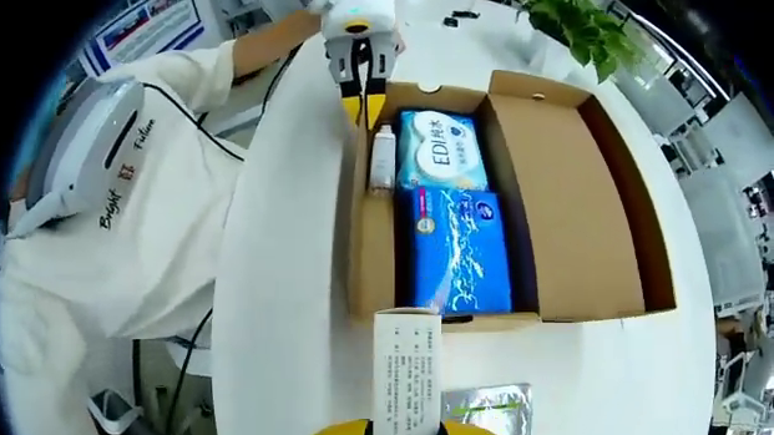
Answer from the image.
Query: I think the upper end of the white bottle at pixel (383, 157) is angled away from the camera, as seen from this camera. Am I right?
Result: Yes
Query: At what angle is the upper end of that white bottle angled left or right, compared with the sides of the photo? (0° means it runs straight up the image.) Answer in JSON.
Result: {"direction": "right", "degrees": 3}
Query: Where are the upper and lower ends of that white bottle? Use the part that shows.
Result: (385, 125) and (382, 189)
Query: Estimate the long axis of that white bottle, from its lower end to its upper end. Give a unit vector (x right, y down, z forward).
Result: [0.02, -0.87, 0.49]
